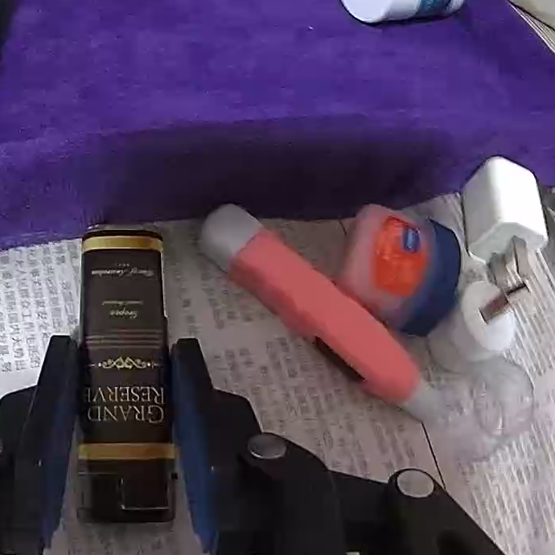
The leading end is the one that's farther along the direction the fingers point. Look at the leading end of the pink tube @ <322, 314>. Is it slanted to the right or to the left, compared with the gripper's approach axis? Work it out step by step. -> Ends: left <206, 220>; right <434, 410>
Axis, right to left (right, down, forward): (-0.78, -0.63, 0.03)
Fingers: (-0.30, -0.36, 0.88)
Result: To the left.
